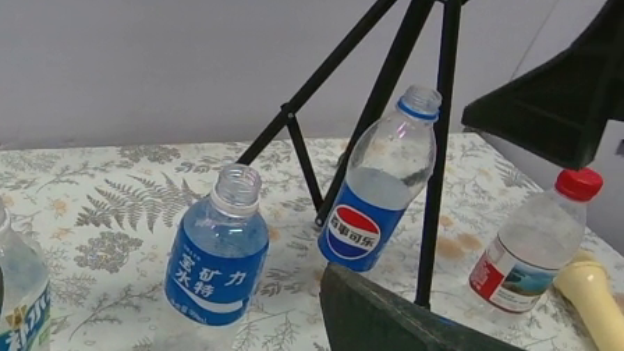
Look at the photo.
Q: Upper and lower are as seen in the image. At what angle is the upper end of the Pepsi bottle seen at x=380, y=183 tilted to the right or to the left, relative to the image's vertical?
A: right by 27°
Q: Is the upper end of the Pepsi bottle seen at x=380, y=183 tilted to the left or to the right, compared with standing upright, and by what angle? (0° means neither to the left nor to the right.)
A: 0°
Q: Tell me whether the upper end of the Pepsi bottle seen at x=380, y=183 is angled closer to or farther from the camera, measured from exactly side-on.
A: closer
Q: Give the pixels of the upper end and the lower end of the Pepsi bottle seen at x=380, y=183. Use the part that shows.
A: x=429, y=88 and x=335, y=273
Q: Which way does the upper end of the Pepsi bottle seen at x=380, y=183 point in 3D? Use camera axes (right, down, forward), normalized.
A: x=0.34, y=-0.83, z=-0.43
